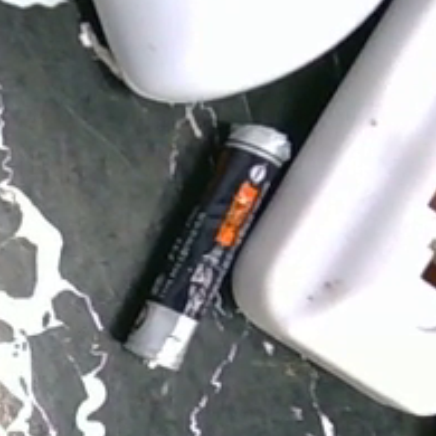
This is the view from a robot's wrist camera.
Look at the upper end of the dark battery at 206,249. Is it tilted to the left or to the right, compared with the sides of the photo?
Right.
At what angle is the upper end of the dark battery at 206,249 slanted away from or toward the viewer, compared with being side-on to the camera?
Away by 3 degrees.
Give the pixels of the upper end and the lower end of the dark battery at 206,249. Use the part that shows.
271,129 and 145,362
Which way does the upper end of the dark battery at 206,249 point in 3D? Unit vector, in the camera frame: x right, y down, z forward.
[0.44, -0.89, 0.09]
